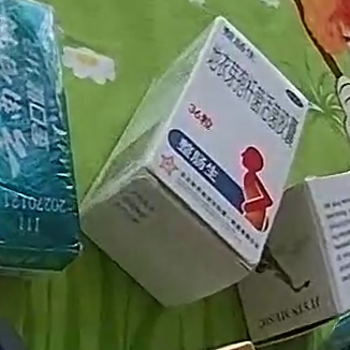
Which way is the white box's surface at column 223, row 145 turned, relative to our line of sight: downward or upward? up
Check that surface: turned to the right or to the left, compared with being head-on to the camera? right
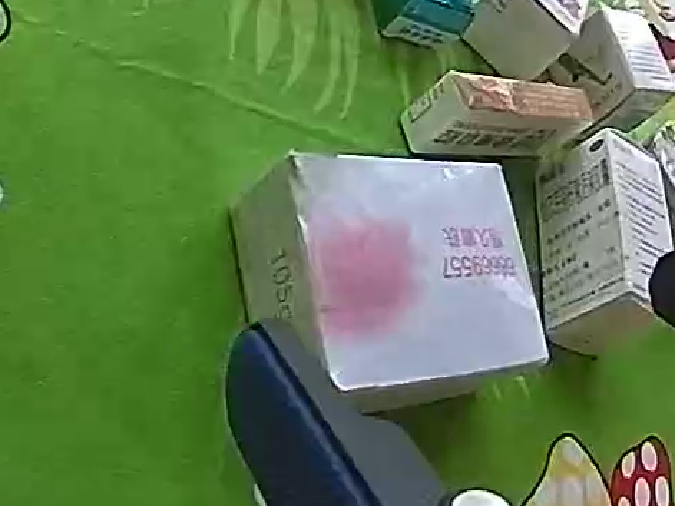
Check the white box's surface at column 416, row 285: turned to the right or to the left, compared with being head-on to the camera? right
